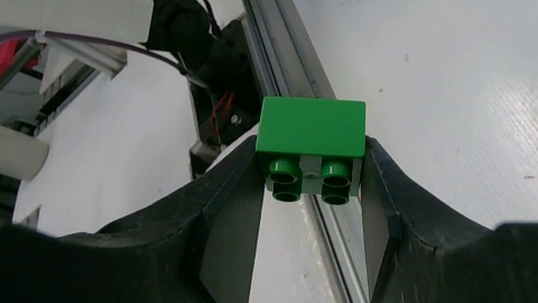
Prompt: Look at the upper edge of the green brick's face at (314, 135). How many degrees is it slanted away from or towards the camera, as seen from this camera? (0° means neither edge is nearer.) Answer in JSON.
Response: {"direction": "away", "degrees": 19}

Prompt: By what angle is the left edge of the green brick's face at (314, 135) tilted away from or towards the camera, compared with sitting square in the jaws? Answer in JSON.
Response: {"direction": "none", "degrees": 0}

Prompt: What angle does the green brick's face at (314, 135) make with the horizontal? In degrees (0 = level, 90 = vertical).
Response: 36°

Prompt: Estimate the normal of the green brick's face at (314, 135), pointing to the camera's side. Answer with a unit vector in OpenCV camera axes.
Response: x=-0.13, y=-0.30, z=-0.95

